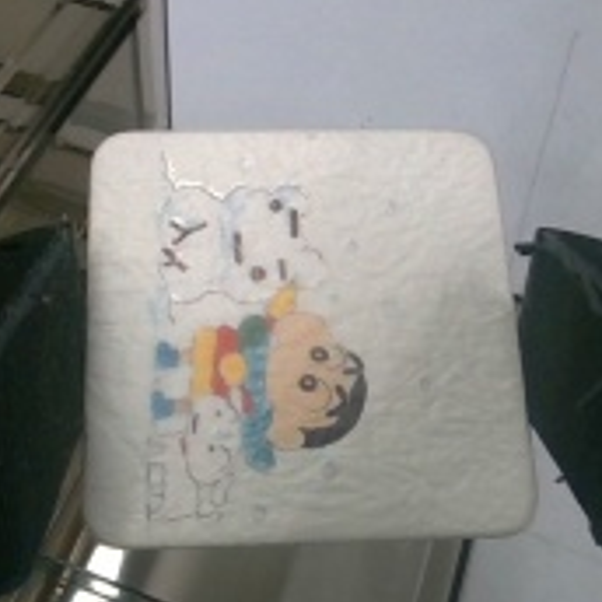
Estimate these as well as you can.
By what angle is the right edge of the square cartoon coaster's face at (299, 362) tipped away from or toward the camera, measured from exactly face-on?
6° away
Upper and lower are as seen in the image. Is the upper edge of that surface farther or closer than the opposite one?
farther
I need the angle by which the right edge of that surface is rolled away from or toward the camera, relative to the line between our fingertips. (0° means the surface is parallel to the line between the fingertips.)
2° away
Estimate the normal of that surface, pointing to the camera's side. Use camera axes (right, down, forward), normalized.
[0.10, -0.26, -0.96]
